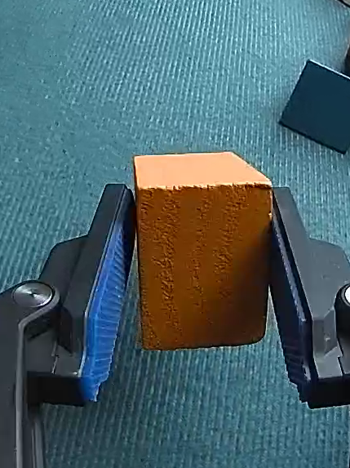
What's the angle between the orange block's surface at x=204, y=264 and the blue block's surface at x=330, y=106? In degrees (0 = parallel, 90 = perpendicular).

22 degrees

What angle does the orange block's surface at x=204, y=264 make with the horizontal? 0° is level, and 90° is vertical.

45 degrees

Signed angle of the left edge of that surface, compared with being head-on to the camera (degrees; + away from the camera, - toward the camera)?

-8

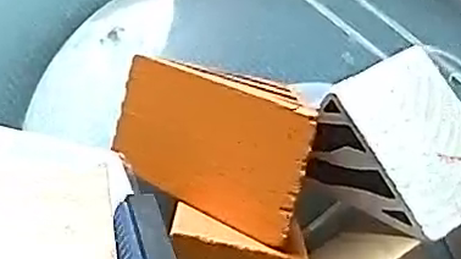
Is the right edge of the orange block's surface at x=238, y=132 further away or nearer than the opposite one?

Nearer

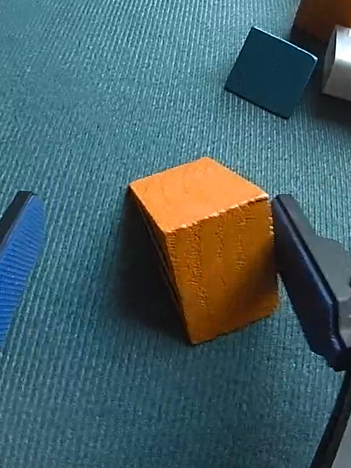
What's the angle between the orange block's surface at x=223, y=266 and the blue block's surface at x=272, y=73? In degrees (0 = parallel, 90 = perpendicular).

35 degrees

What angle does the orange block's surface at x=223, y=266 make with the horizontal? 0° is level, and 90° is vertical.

45 degrees

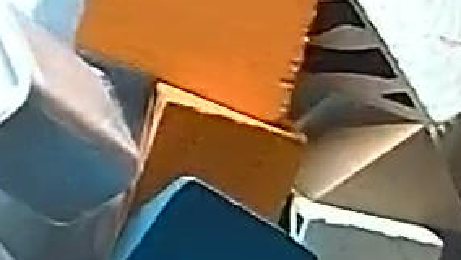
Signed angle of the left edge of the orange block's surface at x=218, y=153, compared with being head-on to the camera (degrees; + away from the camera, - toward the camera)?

-8

